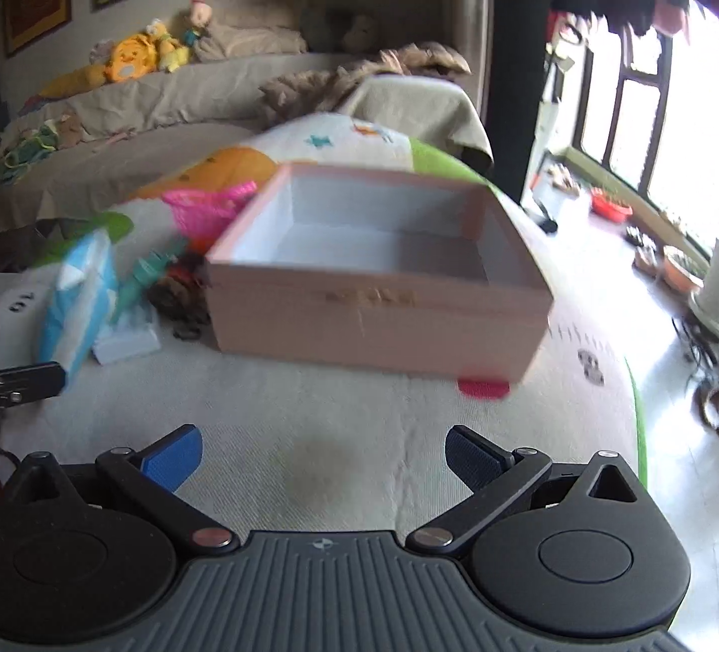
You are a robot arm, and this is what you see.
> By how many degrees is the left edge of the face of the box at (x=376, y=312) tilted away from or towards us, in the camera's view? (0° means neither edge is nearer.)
3 degrees away
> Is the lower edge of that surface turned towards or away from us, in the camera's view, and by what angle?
35 degrees away
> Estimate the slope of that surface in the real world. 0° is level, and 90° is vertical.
86 degrees
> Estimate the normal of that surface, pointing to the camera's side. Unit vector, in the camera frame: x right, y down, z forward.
x=-0.08, y=0.60, z=-0.80
